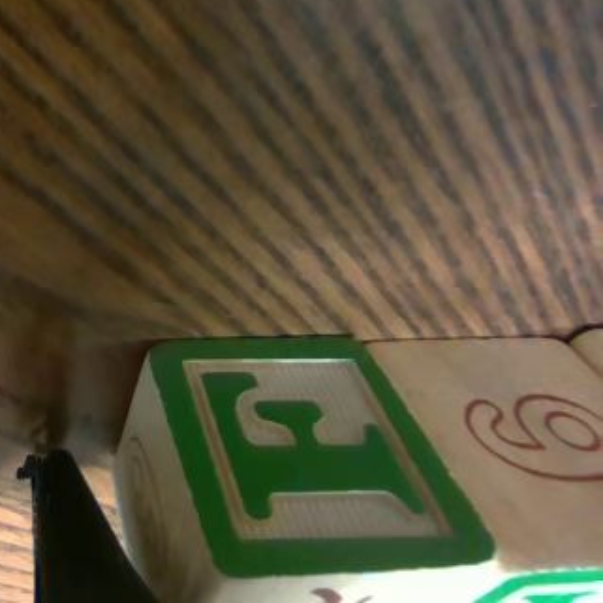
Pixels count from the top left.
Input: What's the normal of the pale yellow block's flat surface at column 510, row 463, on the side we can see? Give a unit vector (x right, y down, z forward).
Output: x=0.39, y=-0.64, z=-0.65
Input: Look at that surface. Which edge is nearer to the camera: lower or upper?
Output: the lower edge
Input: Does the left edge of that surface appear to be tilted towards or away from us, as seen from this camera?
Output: towards us
